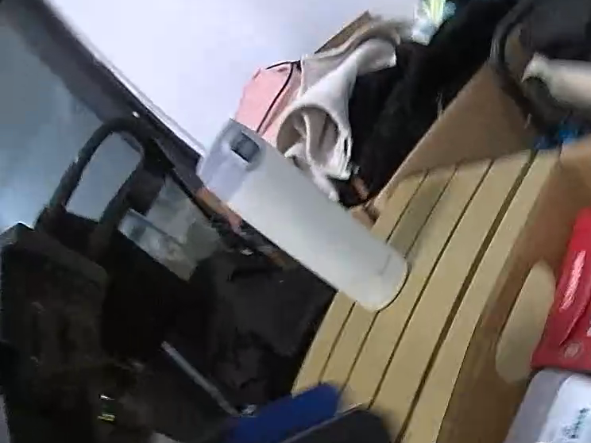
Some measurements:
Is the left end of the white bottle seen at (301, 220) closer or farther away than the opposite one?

closer

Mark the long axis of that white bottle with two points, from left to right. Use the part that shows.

(214, 141) and (395, 296)

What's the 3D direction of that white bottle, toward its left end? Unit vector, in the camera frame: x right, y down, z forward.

(-0.76, -0.60, -0.27)

